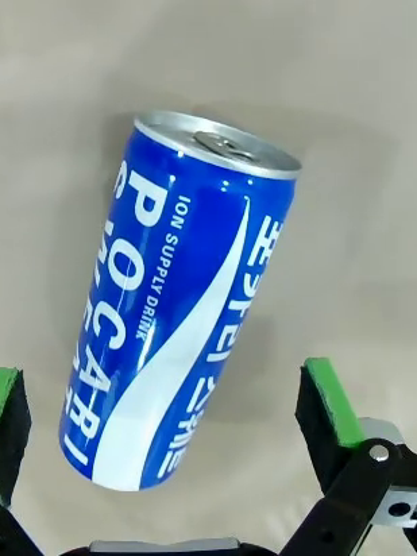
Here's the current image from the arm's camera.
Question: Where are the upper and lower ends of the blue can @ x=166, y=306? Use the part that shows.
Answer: x=220, y=123 and x=111, y=488

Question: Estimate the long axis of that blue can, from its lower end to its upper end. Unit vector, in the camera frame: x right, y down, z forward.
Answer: [0.28, -0.85, -0.44]

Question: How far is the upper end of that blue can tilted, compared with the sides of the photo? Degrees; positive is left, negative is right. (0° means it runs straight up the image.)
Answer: -17

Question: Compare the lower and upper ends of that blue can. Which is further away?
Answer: The lower end

